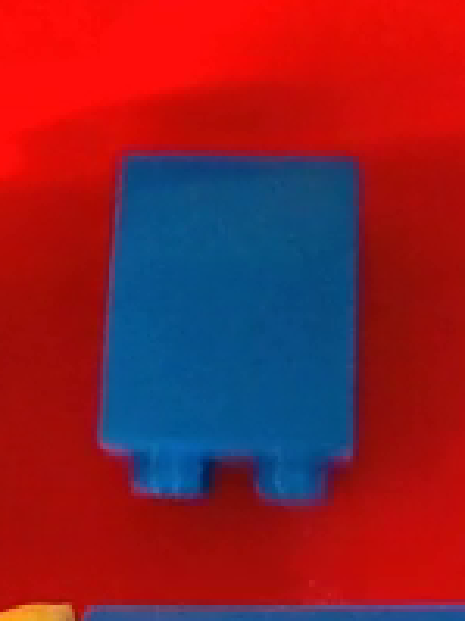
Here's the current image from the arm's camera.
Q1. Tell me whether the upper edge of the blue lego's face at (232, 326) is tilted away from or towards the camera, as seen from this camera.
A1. away from the camera

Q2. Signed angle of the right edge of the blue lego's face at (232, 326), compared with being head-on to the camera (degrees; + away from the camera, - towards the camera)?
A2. -6

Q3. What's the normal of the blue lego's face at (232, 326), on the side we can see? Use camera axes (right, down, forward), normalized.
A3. (-0.10, -0.17, -0.98)

